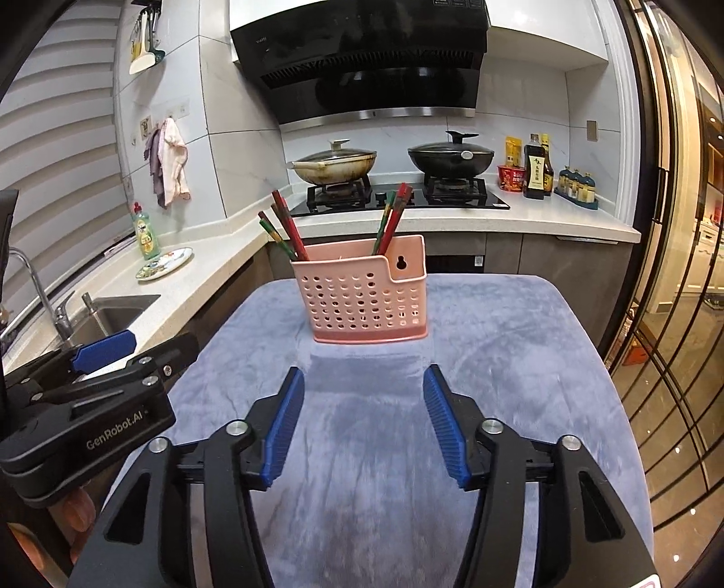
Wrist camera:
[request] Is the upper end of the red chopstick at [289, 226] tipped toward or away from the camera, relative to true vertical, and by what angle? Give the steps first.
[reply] Ends: upper [274, 190]; lower [305, 262]
Axis, lower to upper (right, down, forward): [-0.25, -0.72, -0.64]
Up: [-0.13, -0.85, -0.51]
Result: 8 degrees toward the camera
